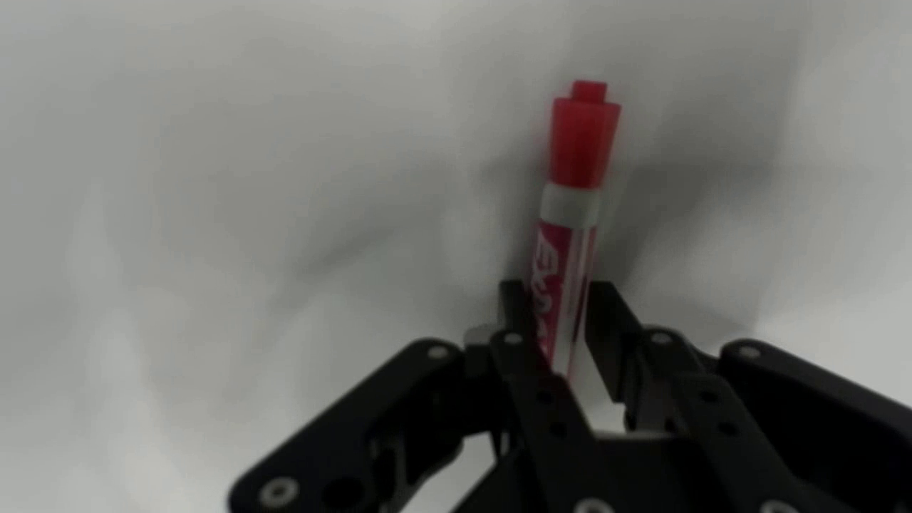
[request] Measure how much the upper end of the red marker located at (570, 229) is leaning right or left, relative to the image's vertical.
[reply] 9 degrees right
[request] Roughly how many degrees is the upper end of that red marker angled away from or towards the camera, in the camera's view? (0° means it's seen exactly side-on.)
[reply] 17 degrees towards
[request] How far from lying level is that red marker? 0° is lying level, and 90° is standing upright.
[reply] 2 degrees
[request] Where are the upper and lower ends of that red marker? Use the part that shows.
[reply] (594, 81) and (547, 371)
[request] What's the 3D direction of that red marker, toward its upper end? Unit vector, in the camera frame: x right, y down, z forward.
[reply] x=0.08, y=-0.94, z=-0.34
